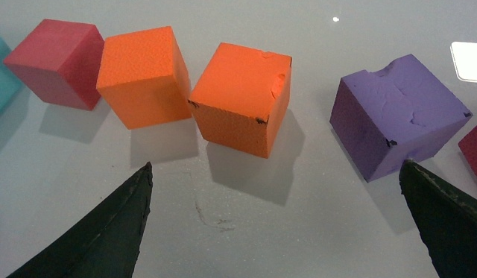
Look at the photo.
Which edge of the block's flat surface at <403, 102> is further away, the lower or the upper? upper
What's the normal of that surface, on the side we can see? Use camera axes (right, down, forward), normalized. [-0.14, -0.48, -0.87]
